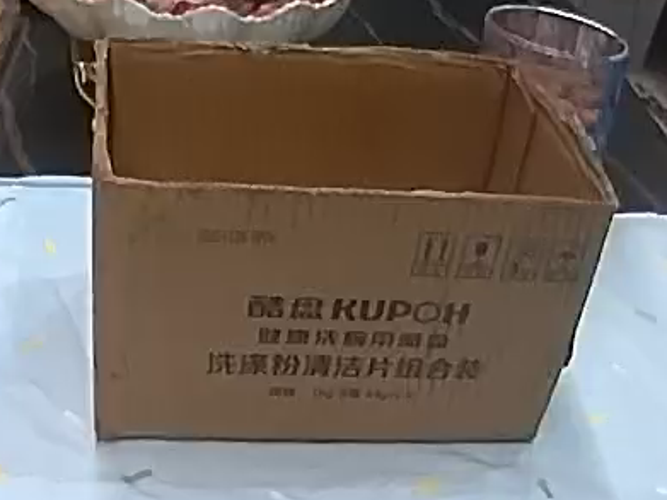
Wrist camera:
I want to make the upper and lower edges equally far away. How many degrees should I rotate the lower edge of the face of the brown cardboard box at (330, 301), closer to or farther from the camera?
Turn it 39° closer to the camera.
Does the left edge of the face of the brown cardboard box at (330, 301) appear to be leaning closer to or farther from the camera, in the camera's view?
Closer.
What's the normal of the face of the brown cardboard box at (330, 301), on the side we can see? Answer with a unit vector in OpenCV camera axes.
x=0.15, y=0.59, z=-0.80
